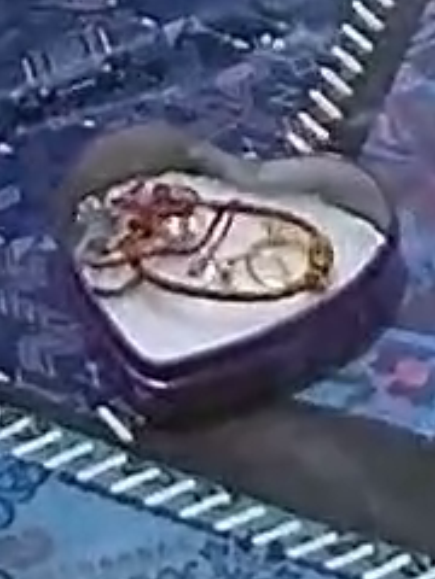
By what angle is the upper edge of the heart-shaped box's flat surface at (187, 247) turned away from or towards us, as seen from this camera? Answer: Away by 43 degrees.
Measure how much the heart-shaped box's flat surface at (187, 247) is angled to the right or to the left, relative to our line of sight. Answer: Left by 11 degrees.
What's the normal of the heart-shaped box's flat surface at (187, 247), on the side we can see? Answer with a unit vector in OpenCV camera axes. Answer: [-0.13, -0.66, -0.74]
